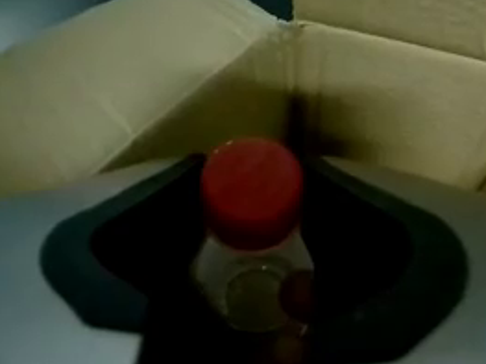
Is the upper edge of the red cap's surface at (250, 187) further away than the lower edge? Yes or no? Yes.
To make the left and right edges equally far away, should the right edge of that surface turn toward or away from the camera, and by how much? Turn it 3° away from the camera.
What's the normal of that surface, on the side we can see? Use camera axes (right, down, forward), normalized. [-0.07, -0.30, -0.95]
